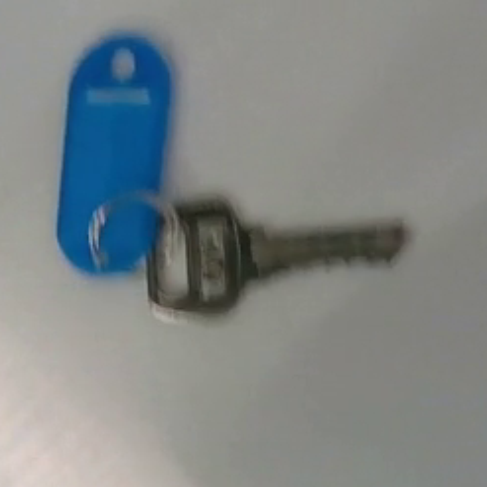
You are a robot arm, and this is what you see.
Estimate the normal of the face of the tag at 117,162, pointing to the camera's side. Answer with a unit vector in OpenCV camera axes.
[-0.06, -0.08, -0.99]
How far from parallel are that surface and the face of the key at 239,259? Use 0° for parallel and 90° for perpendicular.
3 deg
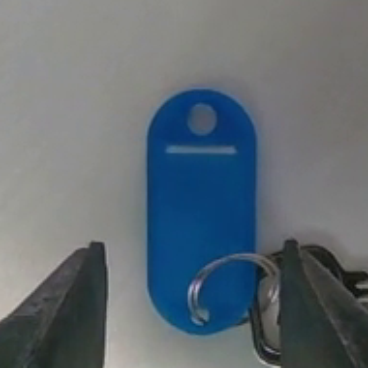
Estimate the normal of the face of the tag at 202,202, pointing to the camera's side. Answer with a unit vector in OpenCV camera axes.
[-0.12, 0.09, -0.99]
